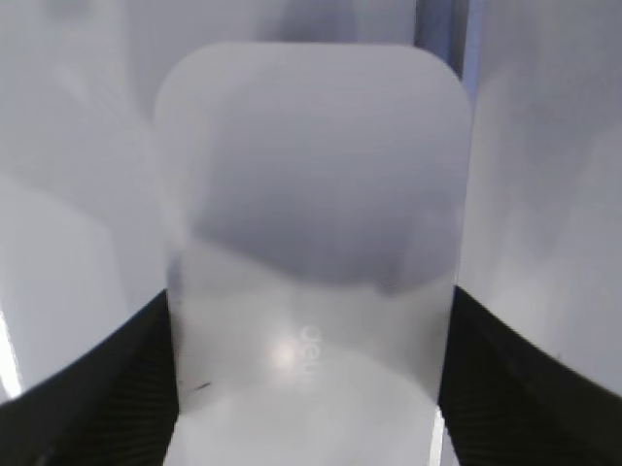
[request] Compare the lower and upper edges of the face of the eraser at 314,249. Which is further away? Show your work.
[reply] Normal (right, down, forward): x=0.03, y=0.34, z=-0.94
Result: The lower edge.
